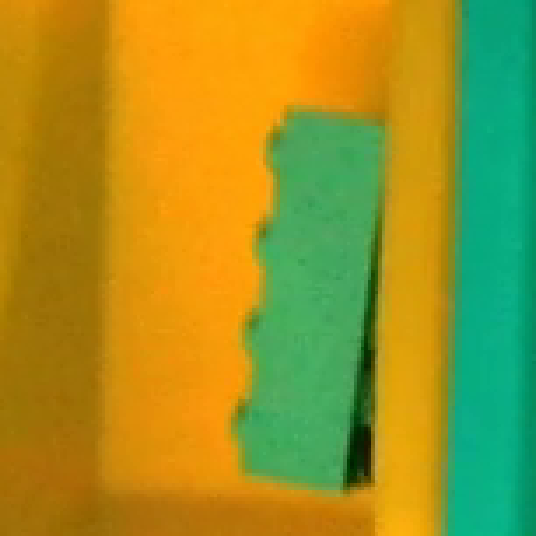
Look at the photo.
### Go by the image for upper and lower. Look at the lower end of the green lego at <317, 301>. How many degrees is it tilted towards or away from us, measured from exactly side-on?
6 degrees away

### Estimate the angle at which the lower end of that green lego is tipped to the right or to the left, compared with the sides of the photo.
7 degrees left

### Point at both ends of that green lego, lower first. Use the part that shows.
<296, 488> and <340, 115>

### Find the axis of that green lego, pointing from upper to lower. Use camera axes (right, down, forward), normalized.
[-0.11, 0.99, 0.09]

